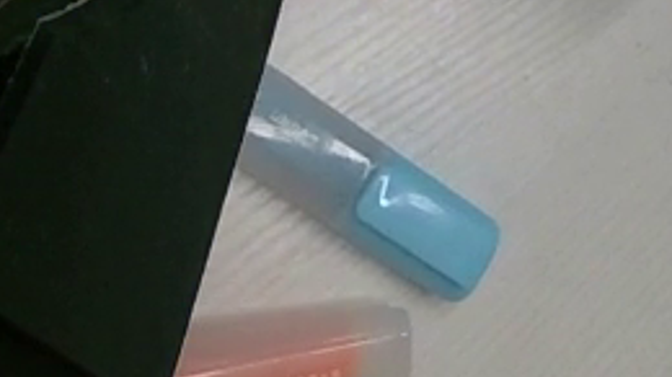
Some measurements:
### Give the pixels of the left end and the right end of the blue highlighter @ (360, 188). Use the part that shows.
(239, 103) and (482, 274)

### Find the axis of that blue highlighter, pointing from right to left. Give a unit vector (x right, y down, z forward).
(-0.79, -0.55, -0.27)

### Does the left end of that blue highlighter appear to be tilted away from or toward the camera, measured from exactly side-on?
Toward

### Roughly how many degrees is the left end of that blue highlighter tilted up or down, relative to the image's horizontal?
Up by 35 degrees

